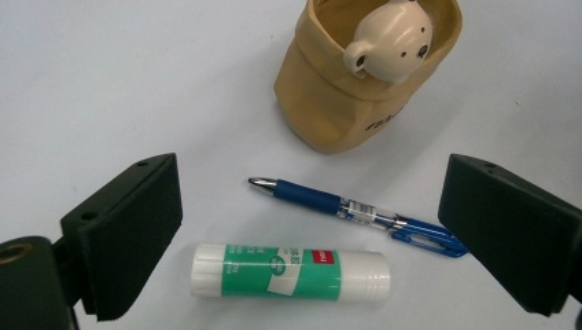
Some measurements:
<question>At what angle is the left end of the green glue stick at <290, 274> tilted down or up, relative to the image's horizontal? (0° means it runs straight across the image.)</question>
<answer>Up by 2°.</answer>
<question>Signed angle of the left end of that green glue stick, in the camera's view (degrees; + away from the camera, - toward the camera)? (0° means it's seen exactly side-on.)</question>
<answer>-8</answer>
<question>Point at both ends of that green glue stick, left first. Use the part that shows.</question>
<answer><192, 269> and <389, 277></answer>
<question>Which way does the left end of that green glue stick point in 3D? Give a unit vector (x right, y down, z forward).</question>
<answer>(-0.99, -0.08, -0.11)</answer>
